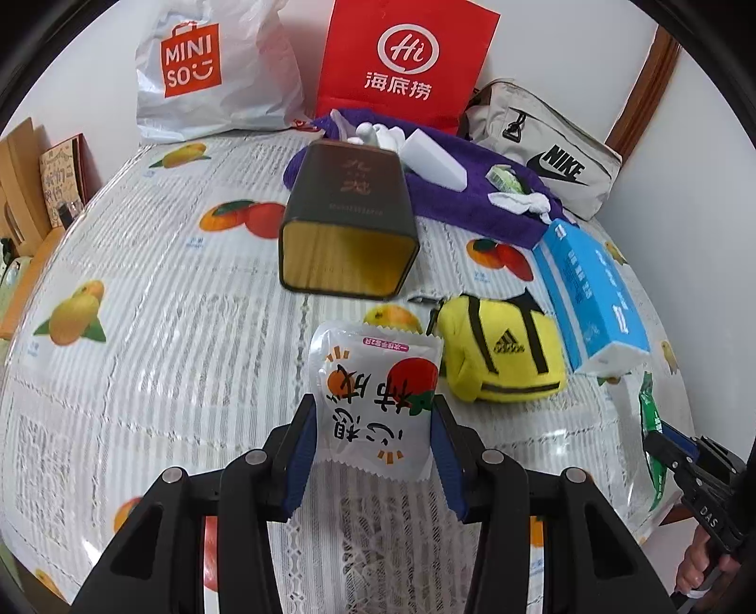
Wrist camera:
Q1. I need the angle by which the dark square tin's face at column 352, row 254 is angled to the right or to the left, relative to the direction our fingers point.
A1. 3° to the right

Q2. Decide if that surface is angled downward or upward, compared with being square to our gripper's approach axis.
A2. Downward

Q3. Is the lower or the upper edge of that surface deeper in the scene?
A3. The lower edge

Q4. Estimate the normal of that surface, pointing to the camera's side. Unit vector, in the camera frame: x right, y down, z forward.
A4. [0.04, 0.82, -0.58]

